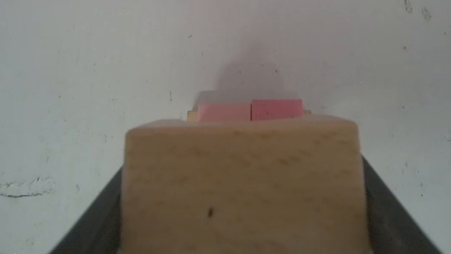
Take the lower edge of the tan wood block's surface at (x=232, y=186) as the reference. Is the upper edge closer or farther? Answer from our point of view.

closer

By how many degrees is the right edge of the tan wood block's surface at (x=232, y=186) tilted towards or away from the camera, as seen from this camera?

towards by 2 deg

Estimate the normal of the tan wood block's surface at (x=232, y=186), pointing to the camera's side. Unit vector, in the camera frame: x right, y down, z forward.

[-0.05, 0.14, -0.99]

